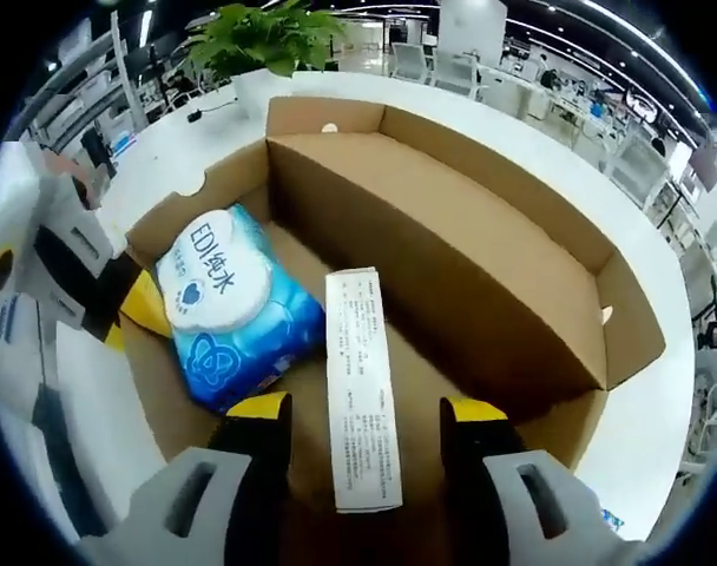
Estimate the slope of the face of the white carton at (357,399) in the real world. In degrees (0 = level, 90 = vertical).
2 degrees
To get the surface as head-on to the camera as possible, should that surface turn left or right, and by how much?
Turn it 2 degrees right
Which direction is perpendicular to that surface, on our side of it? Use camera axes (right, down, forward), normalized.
[-0.04, -0.54, -0.84]
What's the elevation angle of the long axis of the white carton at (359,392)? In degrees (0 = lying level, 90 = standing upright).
0 degrees
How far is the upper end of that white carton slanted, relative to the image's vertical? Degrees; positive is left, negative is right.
5
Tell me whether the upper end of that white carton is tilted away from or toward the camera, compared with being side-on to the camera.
Away
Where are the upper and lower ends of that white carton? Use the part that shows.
(349,268) and (370,513)
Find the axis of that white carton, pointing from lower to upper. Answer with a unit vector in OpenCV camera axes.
[-0.08, -0.84, 0.54]
